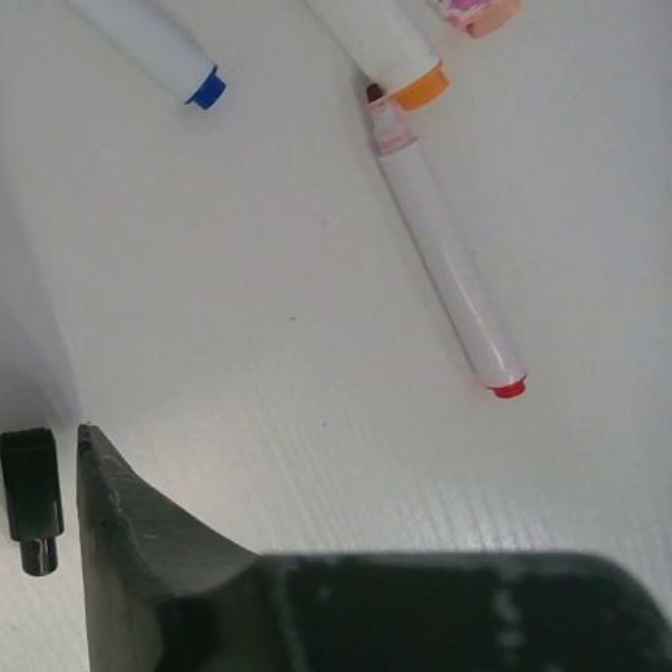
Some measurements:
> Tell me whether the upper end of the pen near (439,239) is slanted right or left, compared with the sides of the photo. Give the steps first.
Ends: upper (369,86); lower (510,398)
Result: Left
